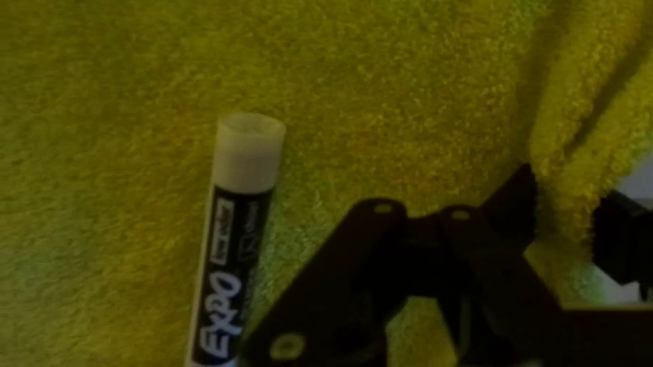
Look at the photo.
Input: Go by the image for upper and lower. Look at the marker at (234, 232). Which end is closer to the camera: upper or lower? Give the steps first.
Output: Ends: lower (211, 366); upper (254, 113)
Axis, upper to lower (right, down, forward): (-0.18, 0.87, 0.45)
Result: upper
